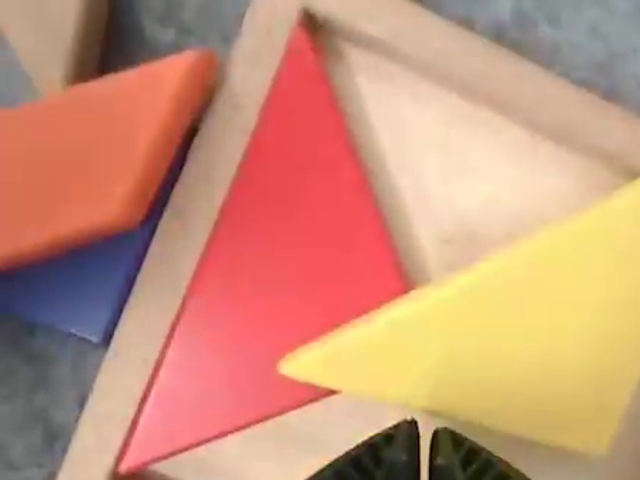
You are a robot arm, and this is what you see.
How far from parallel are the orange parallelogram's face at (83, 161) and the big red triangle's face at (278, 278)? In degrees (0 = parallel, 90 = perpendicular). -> 6°.
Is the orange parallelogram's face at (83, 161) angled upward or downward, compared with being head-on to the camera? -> Up.
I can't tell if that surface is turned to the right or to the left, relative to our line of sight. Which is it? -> Left.
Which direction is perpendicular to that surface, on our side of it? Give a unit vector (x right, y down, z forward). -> (-0.11, -0.12, -0.99)
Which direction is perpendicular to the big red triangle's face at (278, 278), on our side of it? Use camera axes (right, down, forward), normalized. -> (-0.16, -0.02, -0.99)
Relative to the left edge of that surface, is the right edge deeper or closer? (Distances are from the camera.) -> Closer.
